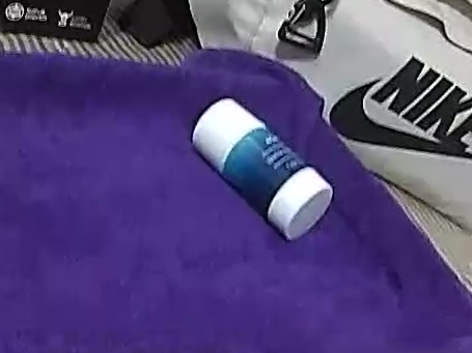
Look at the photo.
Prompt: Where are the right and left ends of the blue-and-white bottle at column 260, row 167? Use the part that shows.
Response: column 316, row 224 and column 202, row 112

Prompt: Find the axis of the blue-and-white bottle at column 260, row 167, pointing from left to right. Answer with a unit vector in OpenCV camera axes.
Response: [0.65, 0.64, -0.41]

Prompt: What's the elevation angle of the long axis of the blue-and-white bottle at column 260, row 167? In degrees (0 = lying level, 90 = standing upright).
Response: 1 deg

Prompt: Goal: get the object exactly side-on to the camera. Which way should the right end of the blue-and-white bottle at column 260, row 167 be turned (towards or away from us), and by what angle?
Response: turn it away from us by 23 deg

